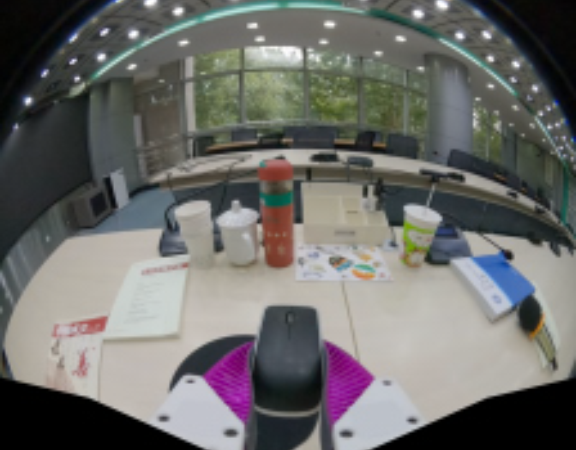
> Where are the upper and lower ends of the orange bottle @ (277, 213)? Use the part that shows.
(275, 160) and (279, 266)
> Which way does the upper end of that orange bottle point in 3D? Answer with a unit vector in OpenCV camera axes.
[-0.02, -0.92, -0.39]
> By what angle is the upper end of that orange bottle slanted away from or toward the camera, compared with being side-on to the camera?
21° toward the camera
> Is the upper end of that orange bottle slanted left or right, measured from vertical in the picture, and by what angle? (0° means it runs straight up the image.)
2° left
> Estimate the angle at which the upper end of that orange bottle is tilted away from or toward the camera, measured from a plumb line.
3° away from the camera
